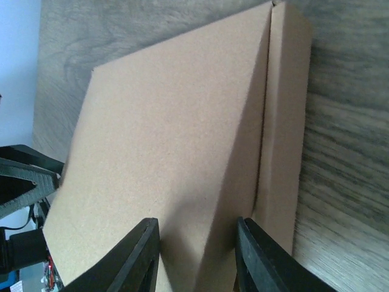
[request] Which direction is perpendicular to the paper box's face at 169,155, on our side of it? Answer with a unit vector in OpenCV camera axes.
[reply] x=-0.68, y=-0.28, z=-0.67
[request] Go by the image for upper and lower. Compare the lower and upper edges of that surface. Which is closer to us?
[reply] lower
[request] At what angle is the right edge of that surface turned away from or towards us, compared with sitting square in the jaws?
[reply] 43 degrees towards
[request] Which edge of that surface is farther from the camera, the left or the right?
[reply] left
